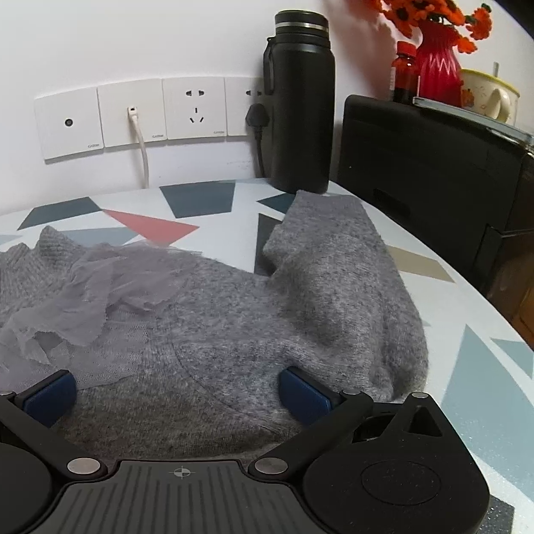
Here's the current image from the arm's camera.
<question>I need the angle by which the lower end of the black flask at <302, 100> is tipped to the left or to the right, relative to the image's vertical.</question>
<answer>3° to the right</answer>
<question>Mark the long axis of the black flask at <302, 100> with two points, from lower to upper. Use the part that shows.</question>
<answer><303, 193> and <292, 10></answer>
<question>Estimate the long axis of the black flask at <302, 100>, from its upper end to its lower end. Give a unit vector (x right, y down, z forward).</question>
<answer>x=-0.03, y=0.85, z=0.52</answer>
